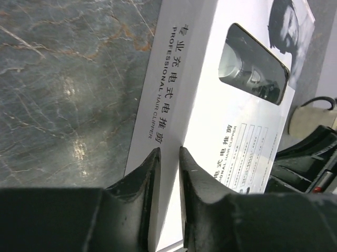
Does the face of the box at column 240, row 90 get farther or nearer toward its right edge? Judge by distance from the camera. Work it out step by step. Normal (right, down, forward): (0.66, 0.25, -0.71)
Result: Farther.
